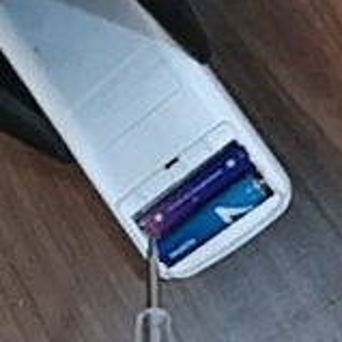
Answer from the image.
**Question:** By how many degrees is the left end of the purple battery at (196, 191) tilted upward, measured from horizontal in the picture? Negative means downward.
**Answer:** -39

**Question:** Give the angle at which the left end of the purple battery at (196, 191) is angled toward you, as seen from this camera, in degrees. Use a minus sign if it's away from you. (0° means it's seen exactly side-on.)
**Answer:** -15

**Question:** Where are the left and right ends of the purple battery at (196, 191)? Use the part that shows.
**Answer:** (145, 231) and (246, 151)

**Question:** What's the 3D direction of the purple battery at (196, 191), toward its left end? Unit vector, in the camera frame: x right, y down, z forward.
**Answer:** [-0.74, 0.61, 0.27]

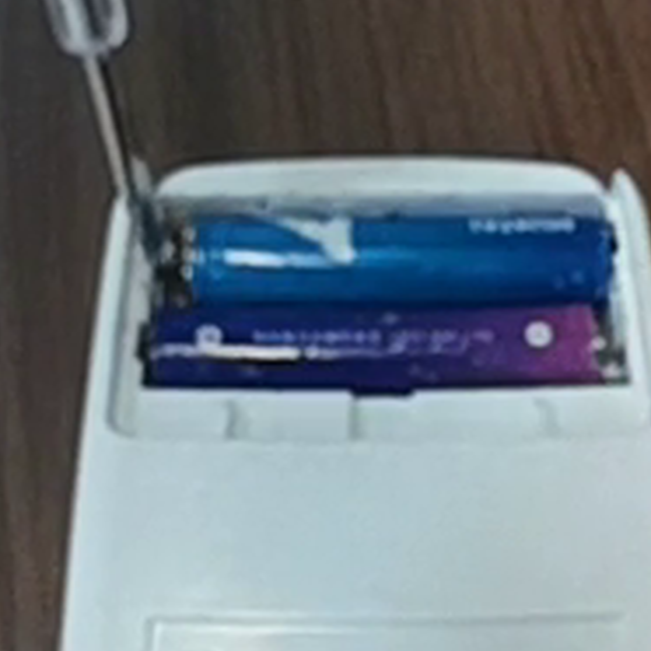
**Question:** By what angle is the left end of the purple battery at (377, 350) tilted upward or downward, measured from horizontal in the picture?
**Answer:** 0 degrees.

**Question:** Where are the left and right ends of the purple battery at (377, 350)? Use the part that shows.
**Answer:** (145, 349) and (609, 345)

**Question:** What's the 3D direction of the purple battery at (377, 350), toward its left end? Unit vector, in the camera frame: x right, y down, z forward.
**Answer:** [-1.00, 0.00, 0.03]

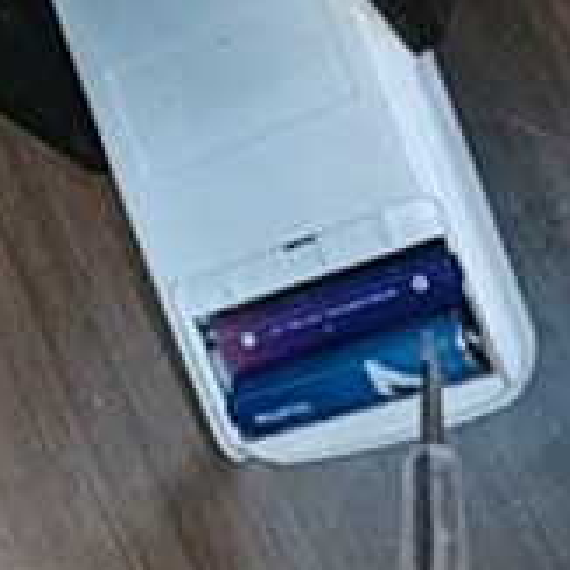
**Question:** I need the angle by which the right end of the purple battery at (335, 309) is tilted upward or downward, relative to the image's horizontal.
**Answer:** Up by 19 degrees.

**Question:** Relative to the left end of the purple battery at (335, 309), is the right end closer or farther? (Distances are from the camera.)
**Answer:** Closer.

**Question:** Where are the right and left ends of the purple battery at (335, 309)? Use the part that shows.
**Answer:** (457, 268) and (212, 351)

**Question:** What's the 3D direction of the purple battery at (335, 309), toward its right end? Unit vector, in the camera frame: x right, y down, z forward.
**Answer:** [0.84, -0.30, -0.45]

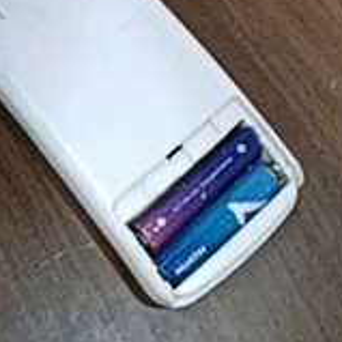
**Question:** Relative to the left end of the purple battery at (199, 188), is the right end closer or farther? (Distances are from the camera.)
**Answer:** Farther.

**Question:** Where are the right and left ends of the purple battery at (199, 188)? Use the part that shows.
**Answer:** (255, 134) and (141, 239)

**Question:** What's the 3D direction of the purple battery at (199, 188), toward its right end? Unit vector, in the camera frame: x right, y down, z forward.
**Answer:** [0.72, -0.60, 0.33]

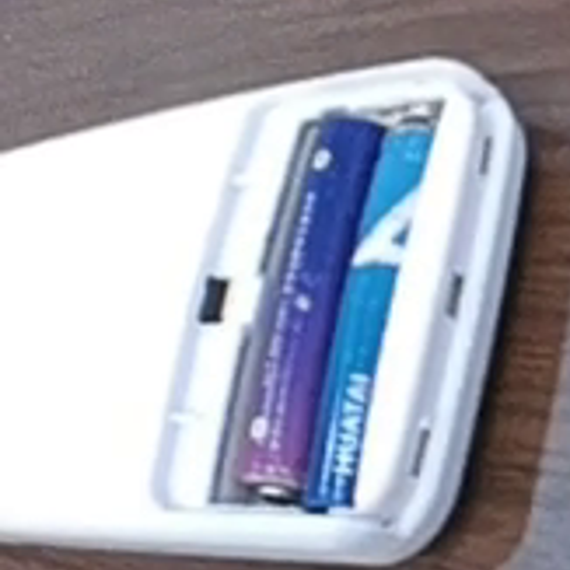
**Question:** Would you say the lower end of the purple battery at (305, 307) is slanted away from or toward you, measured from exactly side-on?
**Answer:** Toward.

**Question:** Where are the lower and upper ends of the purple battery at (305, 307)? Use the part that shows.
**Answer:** (267, 499) and (356, 118)

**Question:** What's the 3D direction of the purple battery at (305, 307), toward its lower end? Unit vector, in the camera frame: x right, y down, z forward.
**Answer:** [-0.22, 0.93, -0.29]

